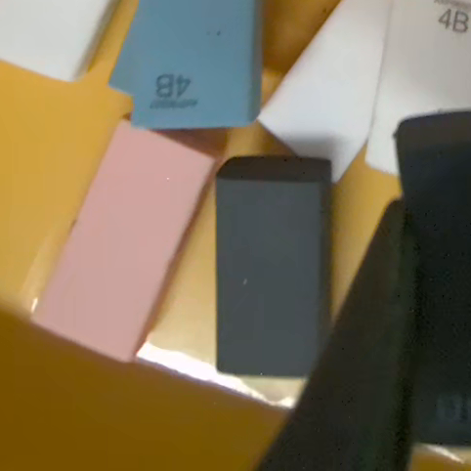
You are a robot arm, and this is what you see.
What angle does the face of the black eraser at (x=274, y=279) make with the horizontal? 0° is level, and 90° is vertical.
8°.

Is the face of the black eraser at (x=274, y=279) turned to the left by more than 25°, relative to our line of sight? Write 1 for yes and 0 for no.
0

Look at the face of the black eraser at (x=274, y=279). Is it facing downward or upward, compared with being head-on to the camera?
Downward.

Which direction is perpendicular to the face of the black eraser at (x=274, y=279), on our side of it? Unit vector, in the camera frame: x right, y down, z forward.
[-0.31, 0.43, -0.85]

